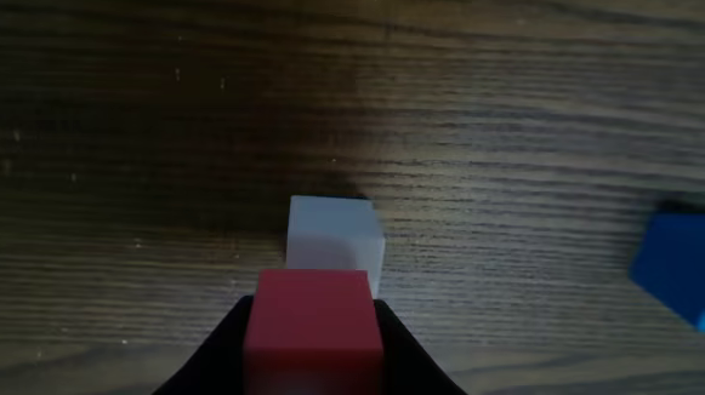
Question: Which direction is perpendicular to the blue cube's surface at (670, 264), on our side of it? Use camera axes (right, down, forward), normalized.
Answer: [-0.99, -0.08, -0.14]

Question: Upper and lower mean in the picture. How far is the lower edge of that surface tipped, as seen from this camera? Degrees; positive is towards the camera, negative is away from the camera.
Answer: 2

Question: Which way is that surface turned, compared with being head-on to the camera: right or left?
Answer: left

